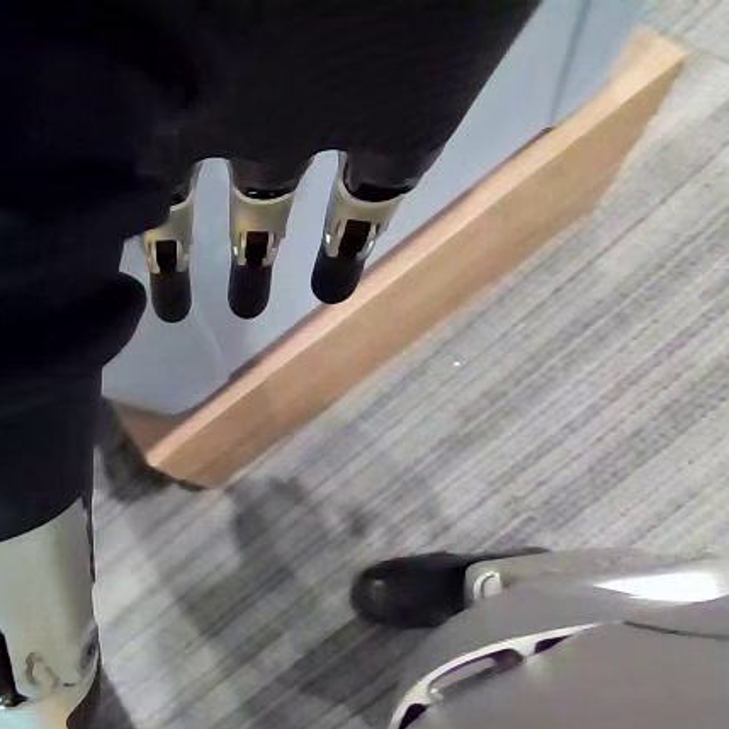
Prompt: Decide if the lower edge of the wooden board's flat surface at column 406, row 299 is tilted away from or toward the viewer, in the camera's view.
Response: away

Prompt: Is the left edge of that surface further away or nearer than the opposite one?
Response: nearer

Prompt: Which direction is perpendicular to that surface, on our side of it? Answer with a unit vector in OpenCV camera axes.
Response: (0.63, 0.72, -0.30)

